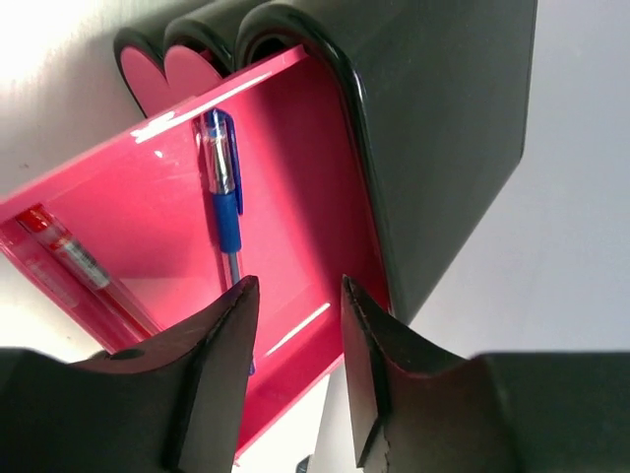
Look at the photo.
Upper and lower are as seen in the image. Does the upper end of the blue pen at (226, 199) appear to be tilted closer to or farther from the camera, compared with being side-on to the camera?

Closer to the camera.

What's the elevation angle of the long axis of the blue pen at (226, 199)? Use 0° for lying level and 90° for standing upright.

5 deg.

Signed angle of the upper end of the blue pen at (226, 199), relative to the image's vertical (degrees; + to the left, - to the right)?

6

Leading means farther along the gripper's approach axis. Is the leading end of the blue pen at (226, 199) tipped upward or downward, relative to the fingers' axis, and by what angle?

Upward by 70 deg.

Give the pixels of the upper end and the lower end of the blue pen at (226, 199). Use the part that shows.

(216, 108) and (236, 285)

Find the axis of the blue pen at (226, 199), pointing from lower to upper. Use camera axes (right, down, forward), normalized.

[0.01, -0.87, -0.49]

